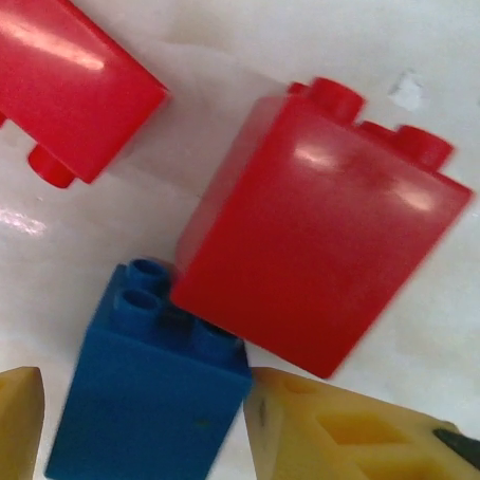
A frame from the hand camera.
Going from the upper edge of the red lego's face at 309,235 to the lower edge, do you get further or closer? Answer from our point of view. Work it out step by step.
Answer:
Normal (right, down, forward): (0.08, 0.29, -0.95)
Result: further
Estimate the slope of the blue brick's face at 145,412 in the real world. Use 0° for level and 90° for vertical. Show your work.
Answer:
Normal (right, down, forward): (0.10, 0.30, -0.95)
Up: (0.10, 0.31, -0.95)
Result: 1 degree
